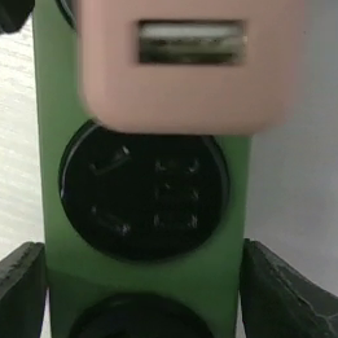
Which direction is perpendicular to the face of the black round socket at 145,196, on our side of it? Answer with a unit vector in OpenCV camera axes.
[-0.02, 0.33, -0.94]
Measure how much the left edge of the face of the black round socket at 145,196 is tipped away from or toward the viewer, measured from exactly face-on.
4° away
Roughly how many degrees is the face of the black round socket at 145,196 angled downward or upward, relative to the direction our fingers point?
29° up
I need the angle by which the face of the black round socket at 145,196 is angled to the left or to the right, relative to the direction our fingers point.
4° left
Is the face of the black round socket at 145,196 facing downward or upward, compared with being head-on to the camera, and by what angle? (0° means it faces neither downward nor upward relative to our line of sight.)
22° down
